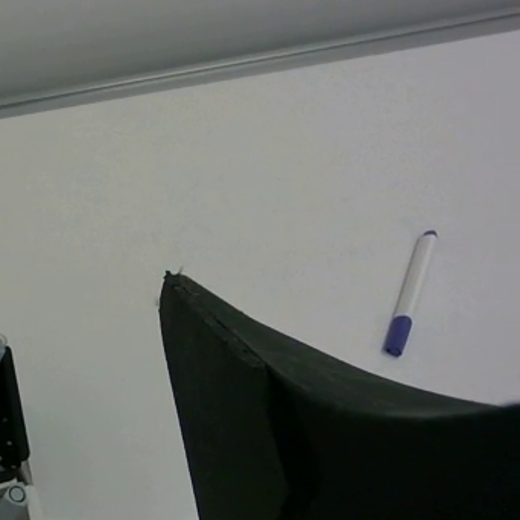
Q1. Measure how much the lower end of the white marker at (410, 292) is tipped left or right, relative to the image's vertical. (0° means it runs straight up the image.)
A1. Left by 17°

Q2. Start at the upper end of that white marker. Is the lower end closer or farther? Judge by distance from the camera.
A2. Closer

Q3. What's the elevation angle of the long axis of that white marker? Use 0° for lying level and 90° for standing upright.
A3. 2°

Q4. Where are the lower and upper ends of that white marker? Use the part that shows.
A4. (391, 355) and (429, 229)

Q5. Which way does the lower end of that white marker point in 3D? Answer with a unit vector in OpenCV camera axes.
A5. [-0.34, 0.72, -0.60]

